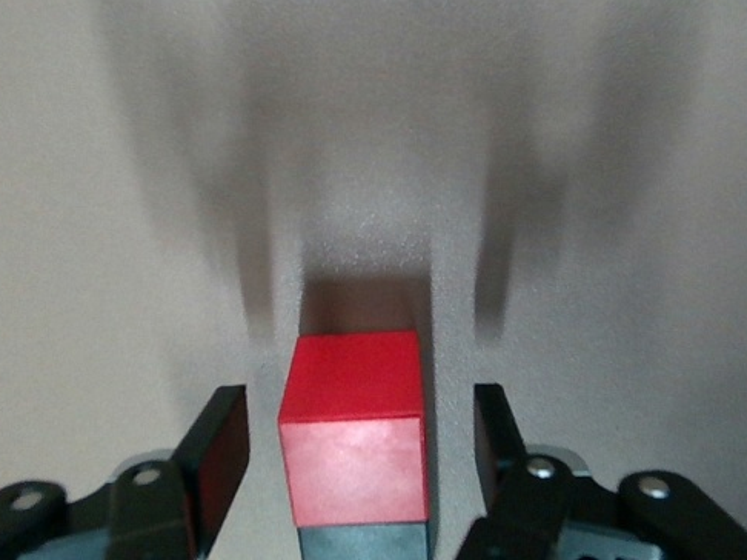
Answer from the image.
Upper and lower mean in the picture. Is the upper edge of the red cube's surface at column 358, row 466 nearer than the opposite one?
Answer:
yes
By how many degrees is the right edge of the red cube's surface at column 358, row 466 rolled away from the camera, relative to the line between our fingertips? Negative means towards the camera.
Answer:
-1
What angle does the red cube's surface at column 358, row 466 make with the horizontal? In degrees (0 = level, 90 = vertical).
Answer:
2 deg
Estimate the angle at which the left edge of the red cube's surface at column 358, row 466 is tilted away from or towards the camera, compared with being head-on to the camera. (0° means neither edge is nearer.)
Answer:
away by 4 deg
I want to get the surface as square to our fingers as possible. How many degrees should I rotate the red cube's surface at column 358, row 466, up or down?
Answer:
turn it up by 12 deg
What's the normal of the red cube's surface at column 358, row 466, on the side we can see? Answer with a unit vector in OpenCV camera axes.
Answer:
[-0.04, 0.46, -0.89]
